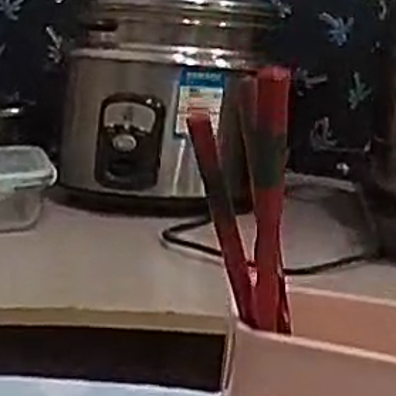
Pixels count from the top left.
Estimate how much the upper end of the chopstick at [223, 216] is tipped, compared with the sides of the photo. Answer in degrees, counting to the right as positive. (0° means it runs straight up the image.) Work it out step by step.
Ends: upper [195, 109]; lower [251, 324]
Result: -14
